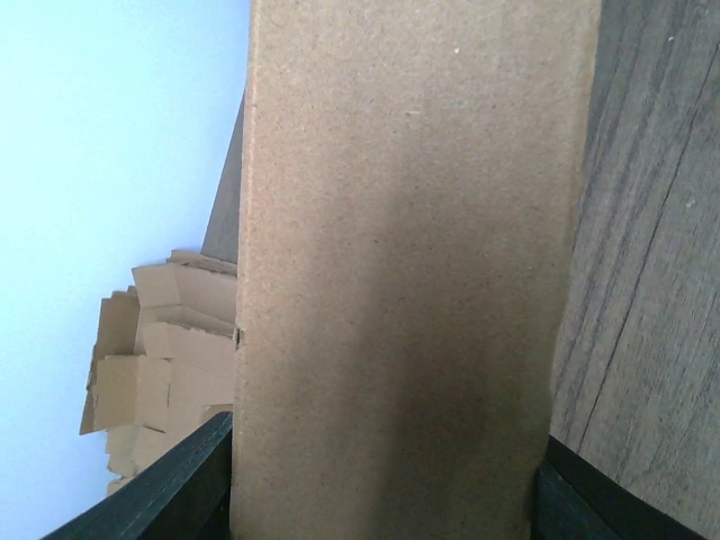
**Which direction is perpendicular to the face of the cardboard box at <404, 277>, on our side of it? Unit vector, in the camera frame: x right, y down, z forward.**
[-0.14, 0.10, -0.99]

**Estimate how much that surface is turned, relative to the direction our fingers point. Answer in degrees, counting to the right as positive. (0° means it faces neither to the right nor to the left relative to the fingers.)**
-8

